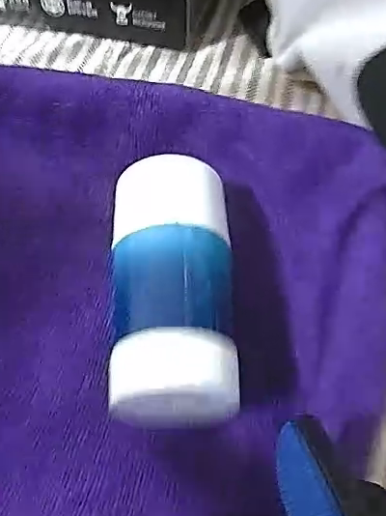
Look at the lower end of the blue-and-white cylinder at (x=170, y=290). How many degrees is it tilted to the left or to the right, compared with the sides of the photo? 1 degree to the right
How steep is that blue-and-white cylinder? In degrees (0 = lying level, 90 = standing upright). 1 degree
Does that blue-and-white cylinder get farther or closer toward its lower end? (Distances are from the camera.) Closer
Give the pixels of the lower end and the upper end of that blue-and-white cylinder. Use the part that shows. (x=171, y=427) and (x=168, y=154)
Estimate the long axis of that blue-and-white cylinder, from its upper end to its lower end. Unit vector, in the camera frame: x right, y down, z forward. x=0.03, y=0.86, z=-0.50
